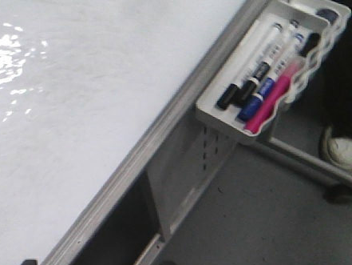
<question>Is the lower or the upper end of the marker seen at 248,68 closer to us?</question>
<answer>Lower.</answer>
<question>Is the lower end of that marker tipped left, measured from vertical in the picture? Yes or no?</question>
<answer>Yes.</answer>
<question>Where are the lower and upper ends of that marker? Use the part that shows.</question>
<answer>219,108 and 280,24</answer>
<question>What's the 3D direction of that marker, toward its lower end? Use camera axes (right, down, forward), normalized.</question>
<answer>x=-0.54, y=0.74, z=-0.40</answer>
